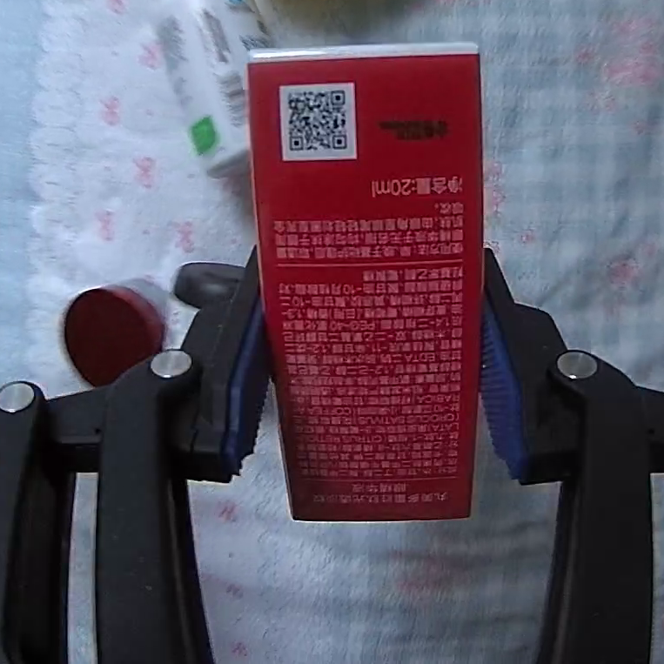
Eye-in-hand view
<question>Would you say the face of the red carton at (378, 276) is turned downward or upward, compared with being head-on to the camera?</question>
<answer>Downward.</answer>
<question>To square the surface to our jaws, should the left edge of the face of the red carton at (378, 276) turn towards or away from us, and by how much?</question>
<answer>Turn it 2° towards us.</answer>
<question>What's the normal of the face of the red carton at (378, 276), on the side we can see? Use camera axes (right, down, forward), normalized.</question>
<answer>(-0.10, 0.48, -0.87)</answer>
